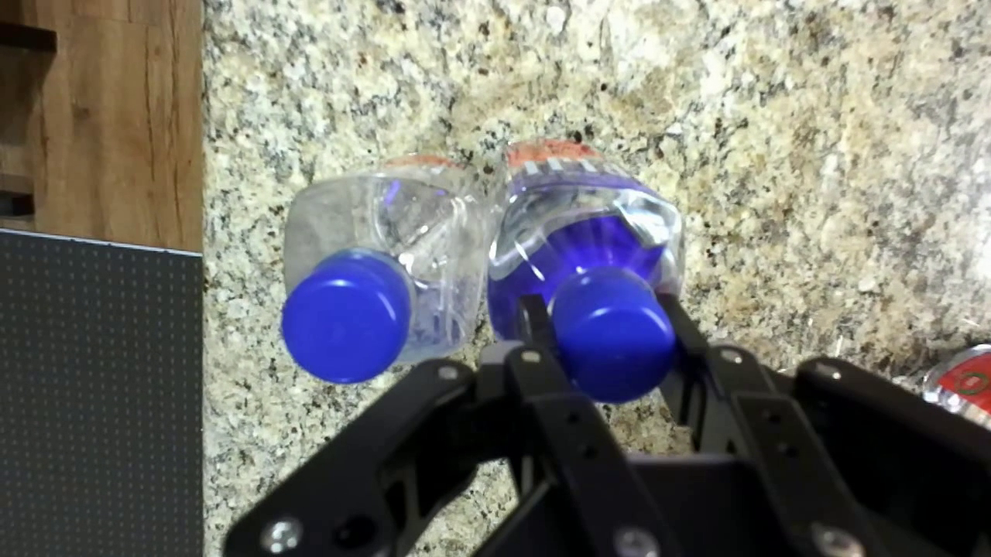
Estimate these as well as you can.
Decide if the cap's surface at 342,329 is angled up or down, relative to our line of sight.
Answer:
down
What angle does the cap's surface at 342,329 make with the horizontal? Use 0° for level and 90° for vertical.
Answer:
1 deg
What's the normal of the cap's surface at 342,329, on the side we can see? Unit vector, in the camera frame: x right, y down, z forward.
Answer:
[0.02, 0.28, -0.96]
